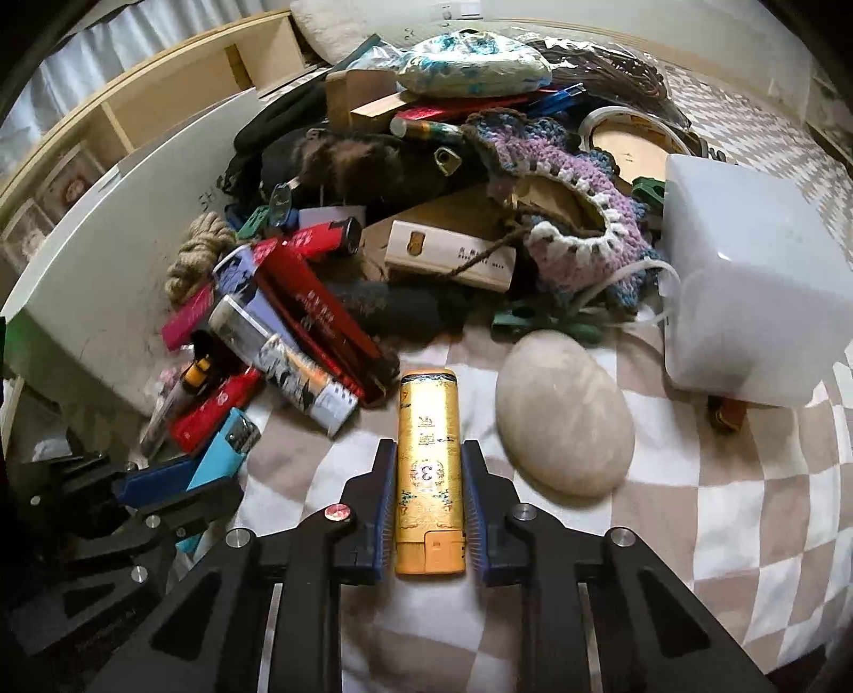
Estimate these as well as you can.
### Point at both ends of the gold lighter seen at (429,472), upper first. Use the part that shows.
(427,369) and (431,574)

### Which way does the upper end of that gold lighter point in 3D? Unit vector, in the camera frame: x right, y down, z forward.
x=-0.01, y=-0.85, z=0.53

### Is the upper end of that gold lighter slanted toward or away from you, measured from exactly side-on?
Away from me

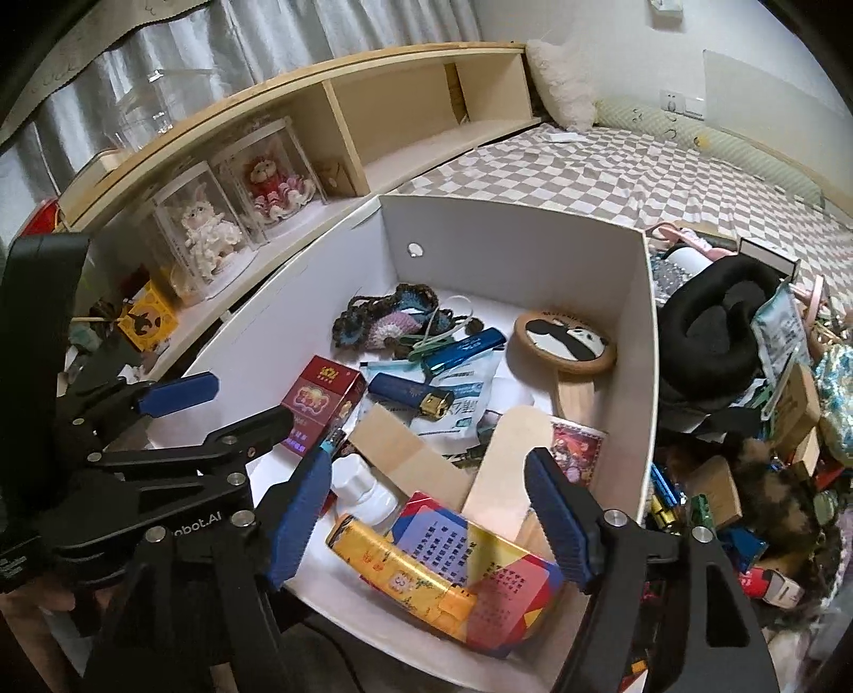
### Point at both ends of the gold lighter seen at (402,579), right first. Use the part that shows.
(475,625) and (334,526)

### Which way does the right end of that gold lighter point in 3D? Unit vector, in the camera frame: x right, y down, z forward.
x=0.80, y=0.50, z=-0.33

